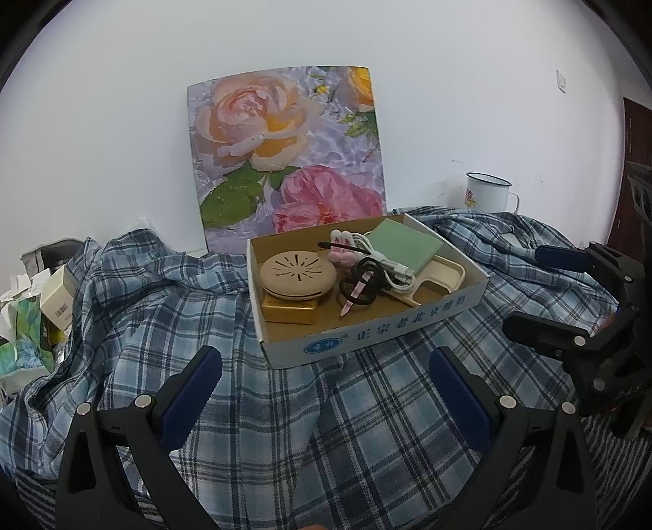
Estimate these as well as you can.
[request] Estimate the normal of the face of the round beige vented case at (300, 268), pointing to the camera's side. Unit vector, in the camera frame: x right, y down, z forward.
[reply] (0.01, -0.85, -0.53)
